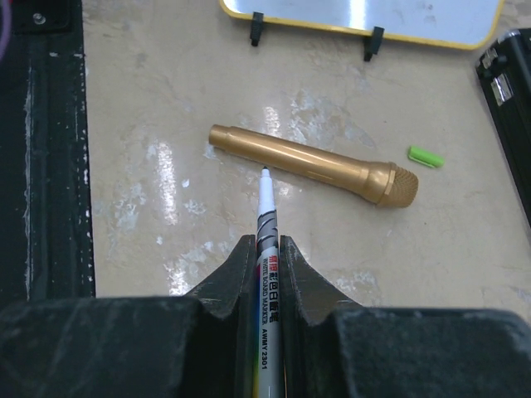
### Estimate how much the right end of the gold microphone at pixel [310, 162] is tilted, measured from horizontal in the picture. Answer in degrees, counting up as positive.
-17

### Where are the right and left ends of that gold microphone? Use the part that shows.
[415, 194] and [210, 131]

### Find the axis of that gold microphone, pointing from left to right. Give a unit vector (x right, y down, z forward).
(0.94, 0.31, -0.16)

